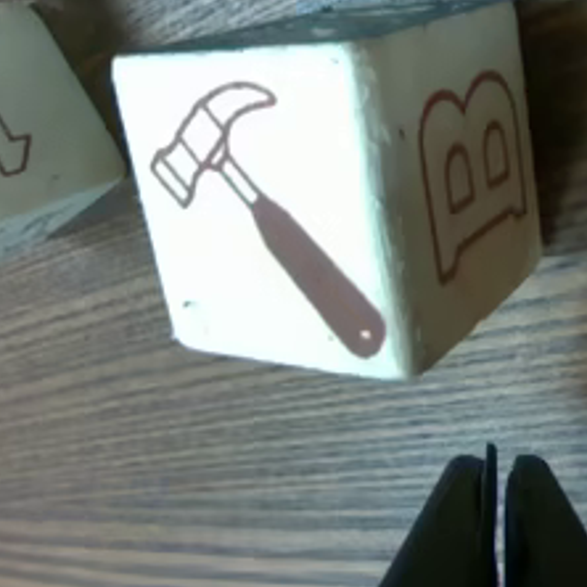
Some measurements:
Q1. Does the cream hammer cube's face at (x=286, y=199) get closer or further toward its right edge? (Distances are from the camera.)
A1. Closer.

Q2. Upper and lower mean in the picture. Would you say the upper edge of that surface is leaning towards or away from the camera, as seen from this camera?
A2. Towards the camera.

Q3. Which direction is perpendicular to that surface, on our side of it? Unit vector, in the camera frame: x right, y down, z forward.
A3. [-0.59, 0.40, -0.70]

